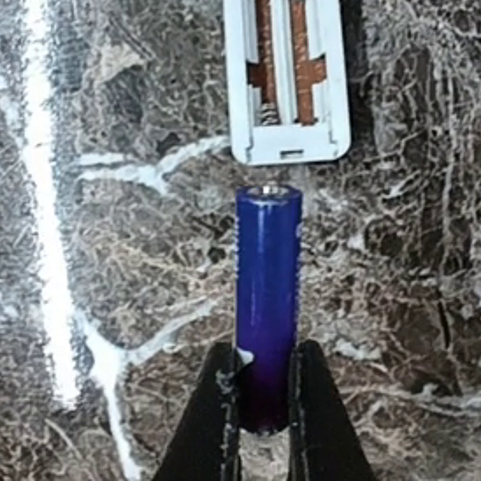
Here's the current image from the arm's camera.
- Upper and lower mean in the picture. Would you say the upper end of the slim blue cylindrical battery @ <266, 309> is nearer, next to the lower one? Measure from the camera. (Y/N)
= Y
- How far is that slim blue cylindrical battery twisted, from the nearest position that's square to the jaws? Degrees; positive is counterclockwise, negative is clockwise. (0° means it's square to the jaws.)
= -2
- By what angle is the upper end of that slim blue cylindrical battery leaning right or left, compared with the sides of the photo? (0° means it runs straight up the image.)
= 2 degrees right
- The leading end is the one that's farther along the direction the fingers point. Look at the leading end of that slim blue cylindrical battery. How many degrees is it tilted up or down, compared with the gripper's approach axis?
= 66 degrees up
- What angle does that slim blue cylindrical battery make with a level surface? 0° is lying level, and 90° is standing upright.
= 11 degrees
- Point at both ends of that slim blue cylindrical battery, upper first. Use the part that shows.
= <270, 186> and <262, 432>
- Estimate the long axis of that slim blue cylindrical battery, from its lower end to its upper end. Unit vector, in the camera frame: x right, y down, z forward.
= [0.02, -0.95, -0.32]
